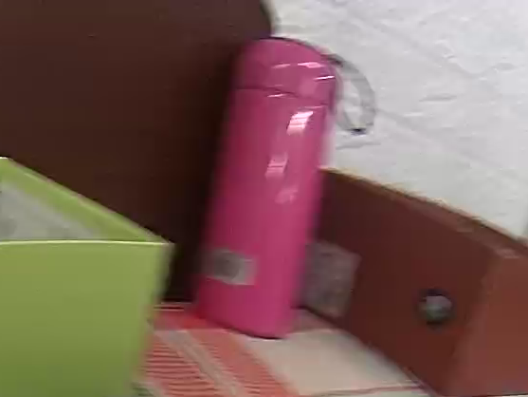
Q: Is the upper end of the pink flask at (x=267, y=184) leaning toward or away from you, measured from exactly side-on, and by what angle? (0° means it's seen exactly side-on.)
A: 6° away.
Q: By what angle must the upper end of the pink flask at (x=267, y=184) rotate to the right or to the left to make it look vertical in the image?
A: Turn it 11° left.
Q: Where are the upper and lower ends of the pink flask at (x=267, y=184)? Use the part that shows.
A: (x=294, y=40) and (x=235, y=330)
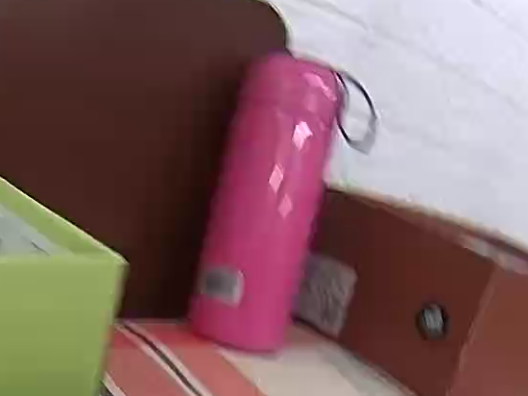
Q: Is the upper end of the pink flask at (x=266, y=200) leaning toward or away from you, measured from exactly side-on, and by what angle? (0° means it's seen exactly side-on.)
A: 6° away.
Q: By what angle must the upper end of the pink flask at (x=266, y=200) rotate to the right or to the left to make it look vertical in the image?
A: Turn it 12° left.
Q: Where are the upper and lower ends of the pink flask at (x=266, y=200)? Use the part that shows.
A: (x=298, y=56) and (x=234, y=347)
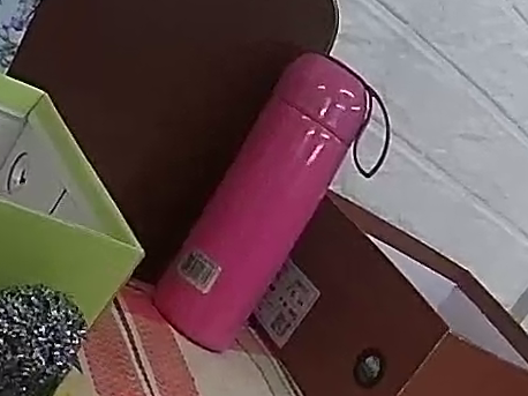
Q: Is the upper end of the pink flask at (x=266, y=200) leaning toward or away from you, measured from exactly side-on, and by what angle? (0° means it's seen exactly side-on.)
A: 0°.
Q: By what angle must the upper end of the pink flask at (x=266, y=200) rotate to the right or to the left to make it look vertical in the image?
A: Turn it 30° left.
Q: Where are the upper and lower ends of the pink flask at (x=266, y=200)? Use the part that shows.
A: (x=339, y=61) and (x=183, y=336)
